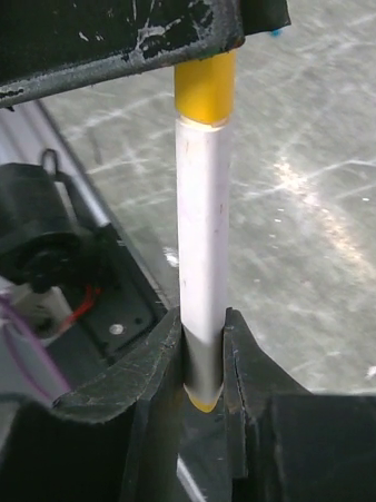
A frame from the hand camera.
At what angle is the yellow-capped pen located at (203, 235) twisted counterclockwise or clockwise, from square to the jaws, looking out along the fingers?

clockwise by 1 deg

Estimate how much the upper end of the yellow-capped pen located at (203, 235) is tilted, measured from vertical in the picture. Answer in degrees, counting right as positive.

0

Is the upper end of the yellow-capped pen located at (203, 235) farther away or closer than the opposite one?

closer

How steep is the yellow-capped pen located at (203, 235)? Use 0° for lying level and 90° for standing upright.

41 deg

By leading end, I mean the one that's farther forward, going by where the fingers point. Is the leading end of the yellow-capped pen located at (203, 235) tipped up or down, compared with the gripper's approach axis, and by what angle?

up by 72 deg

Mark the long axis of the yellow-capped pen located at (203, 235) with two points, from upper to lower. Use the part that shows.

(202, 51) and (204, 411)

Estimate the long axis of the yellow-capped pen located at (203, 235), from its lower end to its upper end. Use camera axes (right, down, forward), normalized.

(-0.02, -0.86, -0.51)

